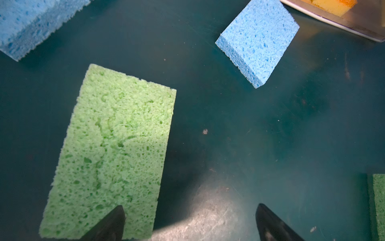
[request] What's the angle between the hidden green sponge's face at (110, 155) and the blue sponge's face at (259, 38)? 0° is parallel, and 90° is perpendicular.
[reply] 1 deg.
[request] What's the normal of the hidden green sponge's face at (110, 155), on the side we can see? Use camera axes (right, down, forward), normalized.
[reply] x=0.31, y=-0.20, z=-0.93
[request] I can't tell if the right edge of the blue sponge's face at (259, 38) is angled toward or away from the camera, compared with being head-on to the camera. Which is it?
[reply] Away.
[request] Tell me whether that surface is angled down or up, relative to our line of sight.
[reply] Up.
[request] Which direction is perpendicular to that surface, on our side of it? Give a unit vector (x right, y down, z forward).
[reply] x=0.31, y=-0.18, z=-0.93
